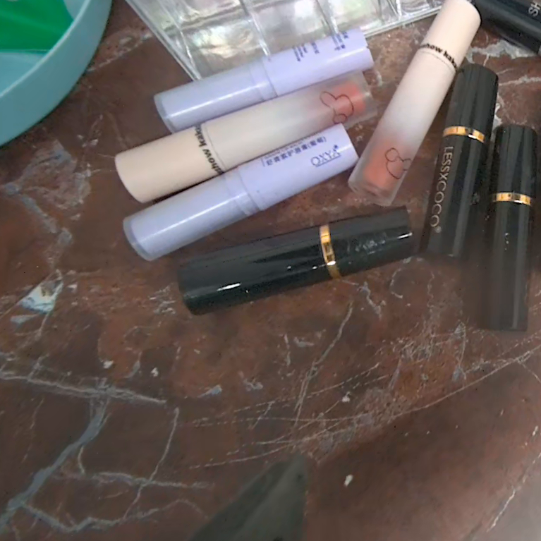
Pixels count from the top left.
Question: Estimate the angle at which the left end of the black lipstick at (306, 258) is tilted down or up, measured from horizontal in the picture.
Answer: Down by 15°

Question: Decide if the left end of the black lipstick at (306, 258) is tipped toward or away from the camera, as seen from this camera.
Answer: Away

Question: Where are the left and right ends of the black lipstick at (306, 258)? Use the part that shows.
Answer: (180, 291) and (412, 230)

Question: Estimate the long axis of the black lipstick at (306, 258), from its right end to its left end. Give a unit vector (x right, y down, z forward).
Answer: x=-0.94, y=0.24, z=0.25

